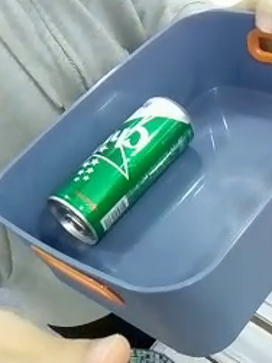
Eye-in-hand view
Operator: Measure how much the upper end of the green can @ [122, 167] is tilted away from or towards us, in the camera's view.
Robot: Away by 22 degrees
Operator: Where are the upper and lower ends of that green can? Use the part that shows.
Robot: [181, 107] and [64, 228]
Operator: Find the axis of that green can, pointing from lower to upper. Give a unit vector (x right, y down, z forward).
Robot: [0.63, -0.68, 0.36]
